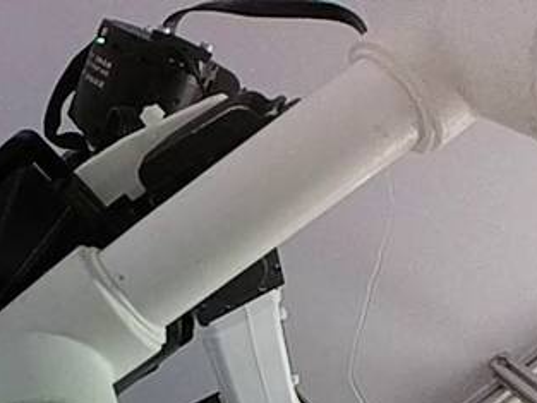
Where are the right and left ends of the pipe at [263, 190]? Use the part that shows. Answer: [404, 88] and [123, 293]
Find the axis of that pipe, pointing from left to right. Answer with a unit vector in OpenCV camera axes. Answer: [0.80, -0.58, 0.12]
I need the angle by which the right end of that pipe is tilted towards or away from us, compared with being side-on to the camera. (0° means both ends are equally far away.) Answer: 8 deg away
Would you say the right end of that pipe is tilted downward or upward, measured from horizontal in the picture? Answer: up
